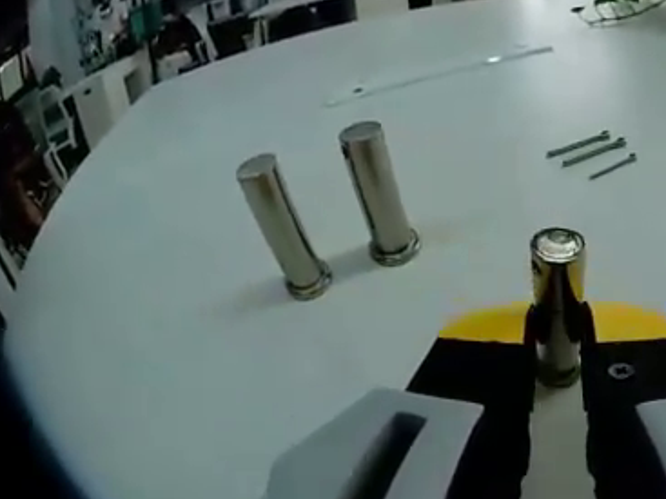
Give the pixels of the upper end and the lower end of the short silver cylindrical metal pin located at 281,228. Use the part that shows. 251,157 and 317,295
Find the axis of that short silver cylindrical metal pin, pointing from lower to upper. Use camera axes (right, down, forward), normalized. (-0.33, -0.73, -0.60)
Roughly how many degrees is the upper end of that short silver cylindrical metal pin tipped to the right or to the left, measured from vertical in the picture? left by 26°
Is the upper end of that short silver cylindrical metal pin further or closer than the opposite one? closer
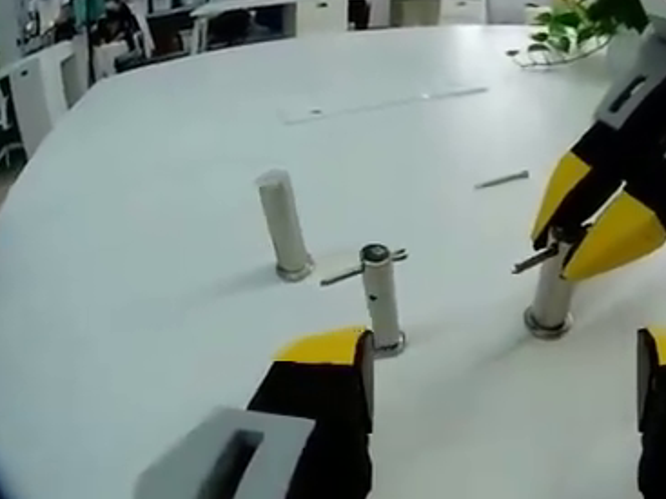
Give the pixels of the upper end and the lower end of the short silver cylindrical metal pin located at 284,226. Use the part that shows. 272,170 and 299,280
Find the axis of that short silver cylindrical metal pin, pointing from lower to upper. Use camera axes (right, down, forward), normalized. (-0.13, -0.76, -0.63)
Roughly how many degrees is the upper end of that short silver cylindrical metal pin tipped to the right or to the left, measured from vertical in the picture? left by 13°
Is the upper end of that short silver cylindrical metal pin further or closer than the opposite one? closer
